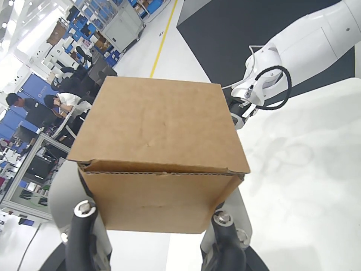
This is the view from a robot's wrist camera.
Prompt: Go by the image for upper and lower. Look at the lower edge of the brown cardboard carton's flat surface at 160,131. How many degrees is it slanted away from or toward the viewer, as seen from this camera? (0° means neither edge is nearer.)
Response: toward the viewer by 48°

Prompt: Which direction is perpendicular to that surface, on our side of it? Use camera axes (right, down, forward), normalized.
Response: x=0.15, y=-0.73, z=-0.66

